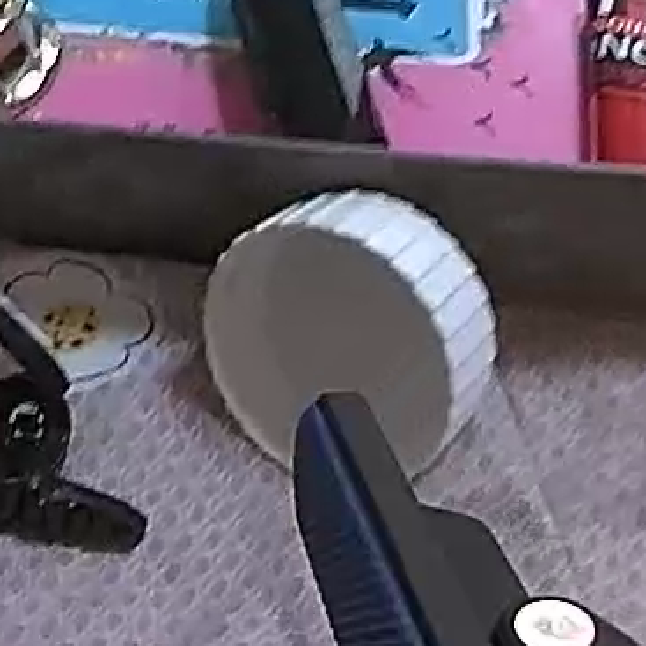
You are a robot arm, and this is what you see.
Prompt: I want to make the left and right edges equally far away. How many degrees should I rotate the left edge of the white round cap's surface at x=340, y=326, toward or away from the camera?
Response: turn it toward the camera by 33 deg

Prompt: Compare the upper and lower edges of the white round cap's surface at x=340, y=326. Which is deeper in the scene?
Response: lower

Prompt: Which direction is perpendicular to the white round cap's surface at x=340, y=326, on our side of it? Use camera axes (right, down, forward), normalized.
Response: [-0.51, 0.39, -0.76]

